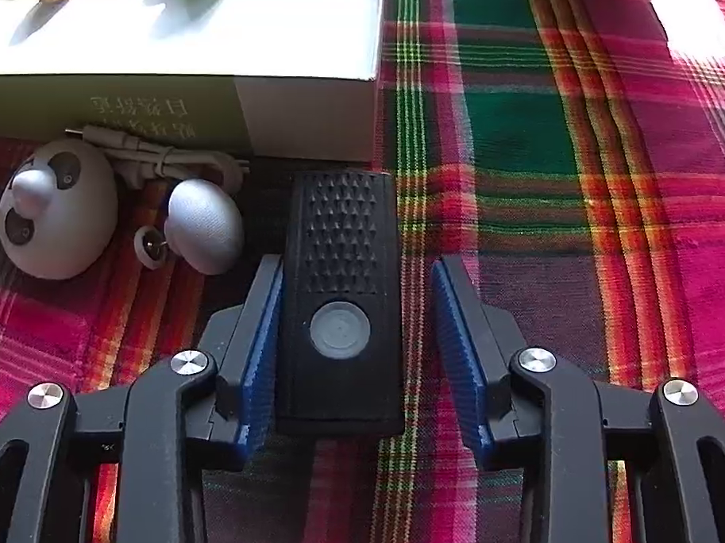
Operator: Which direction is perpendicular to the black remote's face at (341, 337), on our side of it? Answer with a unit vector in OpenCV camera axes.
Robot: [0.00, -0.33, -0.94]
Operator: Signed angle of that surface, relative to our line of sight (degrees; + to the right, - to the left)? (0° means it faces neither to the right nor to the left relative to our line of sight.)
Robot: -3
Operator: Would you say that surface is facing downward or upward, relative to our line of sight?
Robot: Upward
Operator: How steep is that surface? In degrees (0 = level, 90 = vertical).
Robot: 5°
